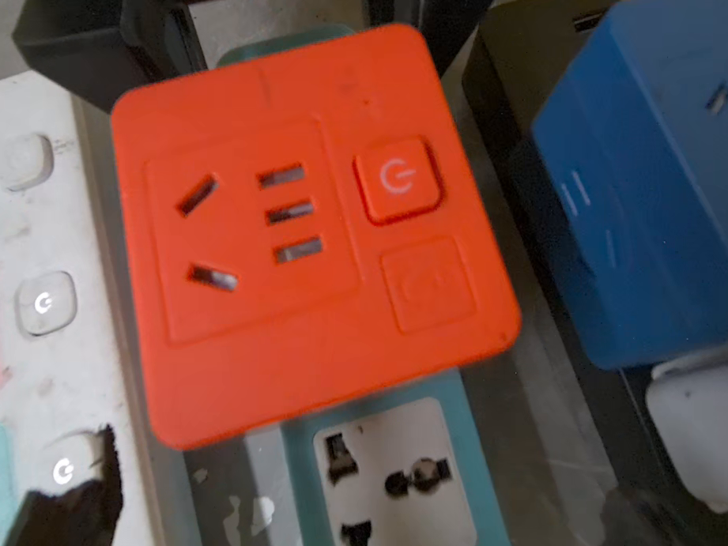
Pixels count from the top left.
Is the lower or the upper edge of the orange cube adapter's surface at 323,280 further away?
upper
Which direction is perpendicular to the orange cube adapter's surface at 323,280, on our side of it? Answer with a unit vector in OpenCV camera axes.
[0.00, -0.20, -0.98]
